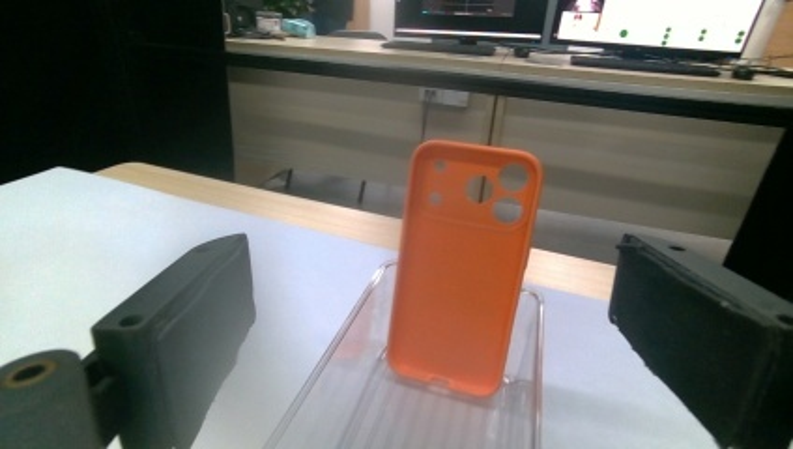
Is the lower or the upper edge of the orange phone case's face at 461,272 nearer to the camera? upper
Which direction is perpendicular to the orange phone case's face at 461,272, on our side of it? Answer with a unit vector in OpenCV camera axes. x=-0.27, y=0.18, z=-0.95
